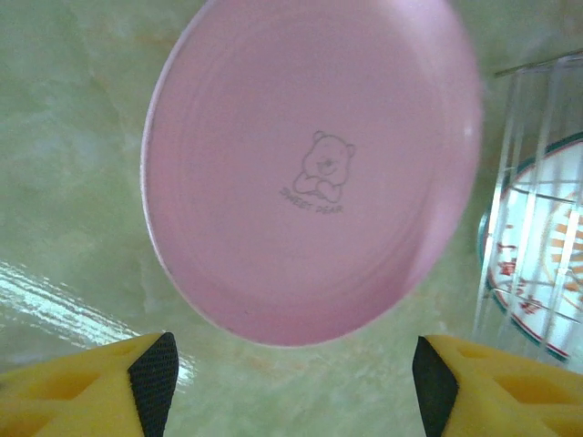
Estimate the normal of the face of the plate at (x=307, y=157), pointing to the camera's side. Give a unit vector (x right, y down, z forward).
x=0.48, y=0.30, z=-0.83
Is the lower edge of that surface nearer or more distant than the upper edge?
more distant
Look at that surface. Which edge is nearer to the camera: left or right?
the left edge
